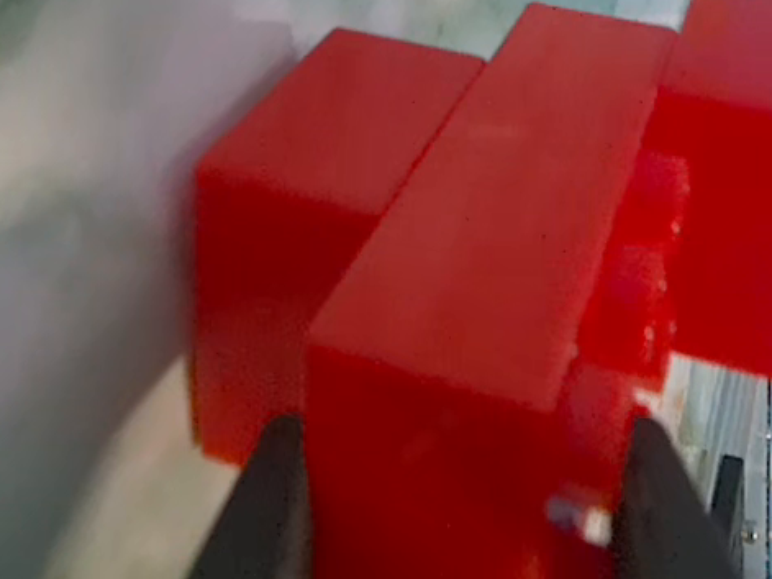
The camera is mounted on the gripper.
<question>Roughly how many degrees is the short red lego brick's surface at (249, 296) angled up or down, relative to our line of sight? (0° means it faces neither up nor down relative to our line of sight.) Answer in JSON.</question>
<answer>{"direction": "down", "degrees": 32}</answer>
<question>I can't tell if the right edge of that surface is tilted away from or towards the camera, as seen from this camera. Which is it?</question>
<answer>towards</answer>
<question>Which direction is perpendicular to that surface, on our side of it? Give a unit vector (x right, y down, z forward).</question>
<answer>(-0.32, 0.49, -0.81)</answer>
